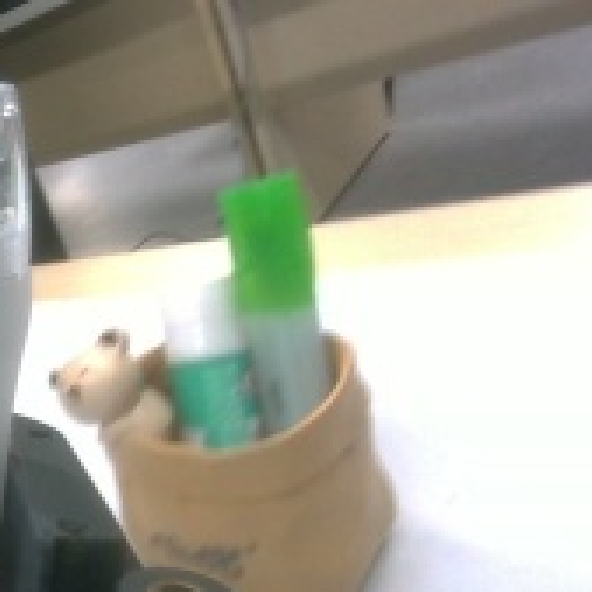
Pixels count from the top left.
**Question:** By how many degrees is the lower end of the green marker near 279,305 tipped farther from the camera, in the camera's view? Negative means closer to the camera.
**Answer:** 5

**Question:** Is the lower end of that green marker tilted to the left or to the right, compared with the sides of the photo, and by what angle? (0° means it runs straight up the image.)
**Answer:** 9 deg to the right

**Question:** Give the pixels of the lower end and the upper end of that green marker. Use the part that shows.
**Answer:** 298,429 and 259,178

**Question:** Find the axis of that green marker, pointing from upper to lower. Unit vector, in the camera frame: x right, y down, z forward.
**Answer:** [0.17, 0.98, 0.08]

